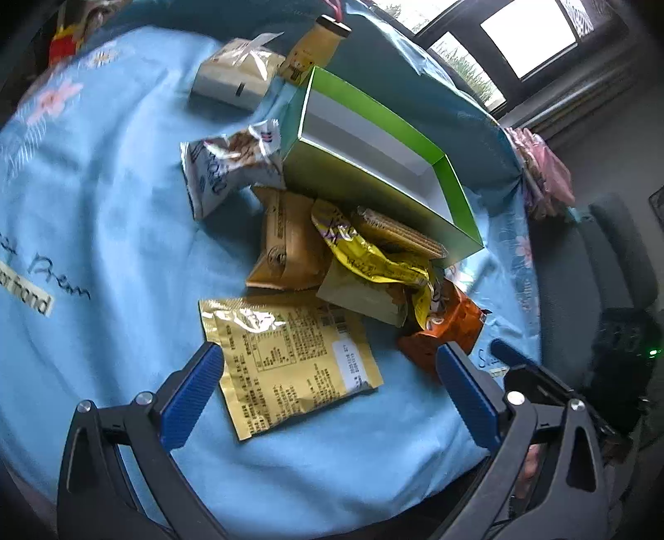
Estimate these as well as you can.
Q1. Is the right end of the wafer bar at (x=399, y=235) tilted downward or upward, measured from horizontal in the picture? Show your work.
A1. Ends: right (x=446, y=257); left (x=350, y=216)
Result: Downward

